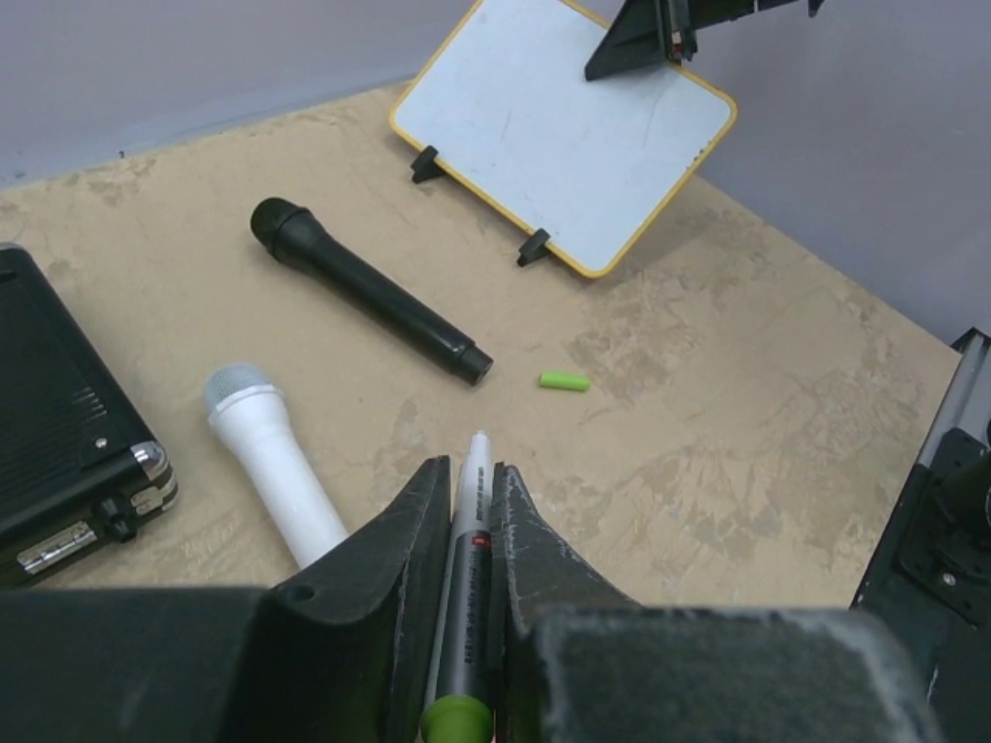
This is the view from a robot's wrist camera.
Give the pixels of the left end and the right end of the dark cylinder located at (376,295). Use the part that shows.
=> (254,209) and (486,373)
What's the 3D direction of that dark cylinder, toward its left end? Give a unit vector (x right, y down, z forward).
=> [-0.81, -0.57, 0.13]
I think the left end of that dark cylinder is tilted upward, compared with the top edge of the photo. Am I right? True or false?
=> true
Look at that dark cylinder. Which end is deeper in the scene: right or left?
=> the left end
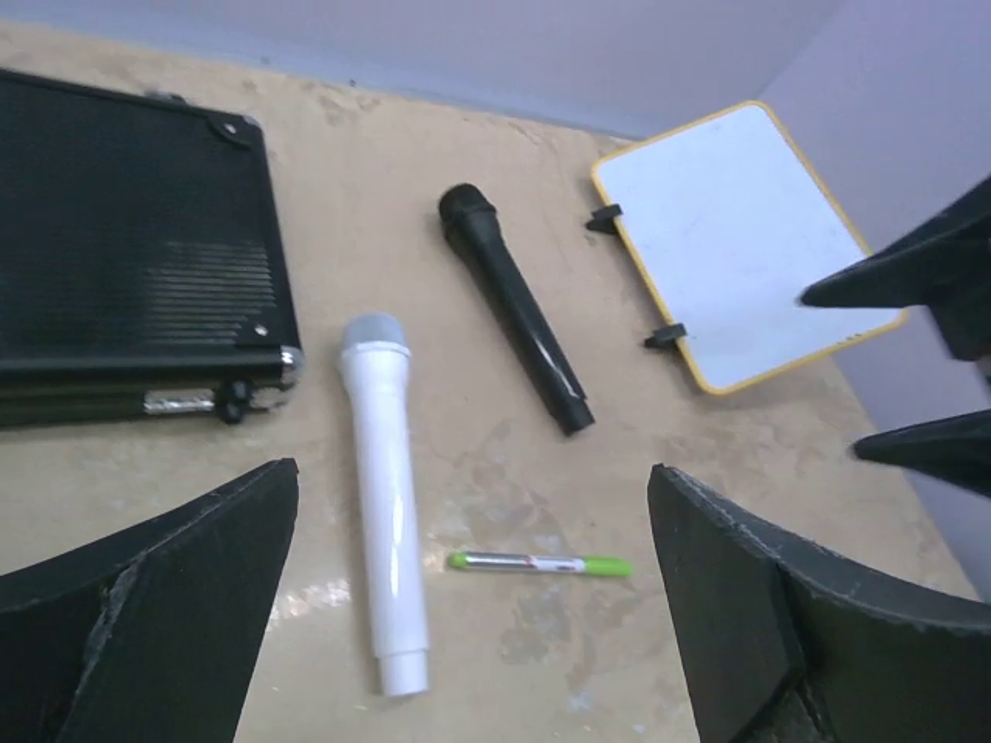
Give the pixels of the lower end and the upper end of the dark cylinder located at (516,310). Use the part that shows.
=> (581,428) and (448,189)
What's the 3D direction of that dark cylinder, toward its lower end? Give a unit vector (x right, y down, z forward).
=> [0.46, 0.86, -0.20]
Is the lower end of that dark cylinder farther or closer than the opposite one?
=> closer
